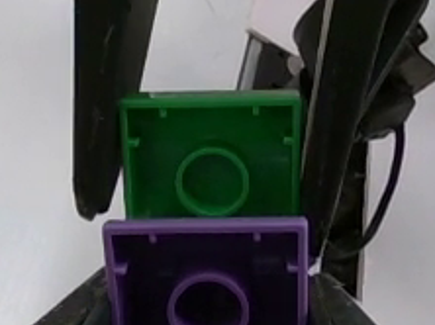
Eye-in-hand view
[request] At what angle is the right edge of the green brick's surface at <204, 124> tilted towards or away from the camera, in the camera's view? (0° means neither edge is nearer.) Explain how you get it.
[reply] Normal (right, down, forward): x=-0.05, y=0.26, z=-0.97
Result: 4° towards the camera
